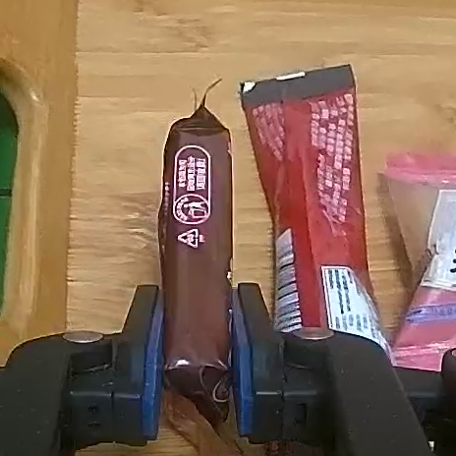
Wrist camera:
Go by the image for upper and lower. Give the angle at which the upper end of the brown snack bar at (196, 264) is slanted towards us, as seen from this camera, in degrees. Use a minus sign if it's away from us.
-33
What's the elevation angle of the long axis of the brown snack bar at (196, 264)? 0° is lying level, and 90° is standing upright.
0 degrees
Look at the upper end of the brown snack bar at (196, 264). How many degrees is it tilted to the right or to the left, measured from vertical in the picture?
left by 1 degree
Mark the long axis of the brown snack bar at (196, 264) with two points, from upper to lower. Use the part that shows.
(193, 101) and (200, 425)
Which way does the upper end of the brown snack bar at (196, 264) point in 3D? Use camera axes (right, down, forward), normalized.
(-0.04, -0.83, 0.56)
